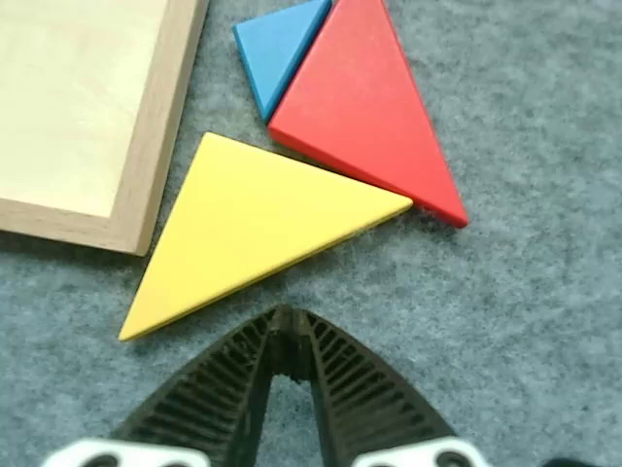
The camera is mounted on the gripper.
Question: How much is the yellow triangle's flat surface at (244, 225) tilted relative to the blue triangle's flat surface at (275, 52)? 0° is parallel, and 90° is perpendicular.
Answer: 1 deg

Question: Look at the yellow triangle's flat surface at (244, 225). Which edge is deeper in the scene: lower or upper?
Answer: the upper edge

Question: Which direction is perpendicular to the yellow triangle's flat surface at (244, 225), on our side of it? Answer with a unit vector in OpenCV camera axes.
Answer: x=-0.03, y=-0.17, z=-0.99

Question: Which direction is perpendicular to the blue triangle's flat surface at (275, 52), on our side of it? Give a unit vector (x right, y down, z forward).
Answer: x=-0.02, y=-0.16, z=-0.99

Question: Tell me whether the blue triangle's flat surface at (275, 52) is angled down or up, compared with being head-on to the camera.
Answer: up

